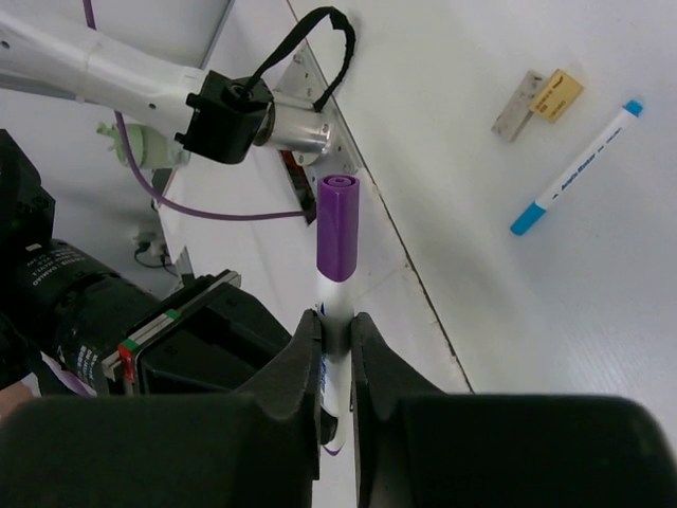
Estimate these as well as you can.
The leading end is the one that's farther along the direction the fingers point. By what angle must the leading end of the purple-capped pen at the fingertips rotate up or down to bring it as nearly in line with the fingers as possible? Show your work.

Ends: upper (x=336, y=176); lower (x=335, y=453)
Axis, lower to upper (right, down, forward): x=0.01, y=-0.87, z=-0.49
Fingers: x=0.00, y=-0.75, z=0.67
Result: Turn it down by 71°.

